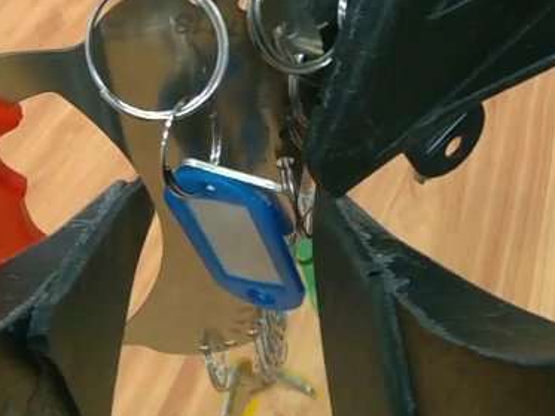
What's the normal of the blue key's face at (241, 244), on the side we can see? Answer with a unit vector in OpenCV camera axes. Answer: (-0.15, 0.77, -0.62)
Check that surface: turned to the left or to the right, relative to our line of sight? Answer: To the left.
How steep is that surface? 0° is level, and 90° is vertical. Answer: 84°.
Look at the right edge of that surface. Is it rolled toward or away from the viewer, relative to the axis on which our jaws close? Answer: Toward the viewer.
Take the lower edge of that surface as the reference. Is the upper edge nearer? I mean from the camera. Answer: Yes.
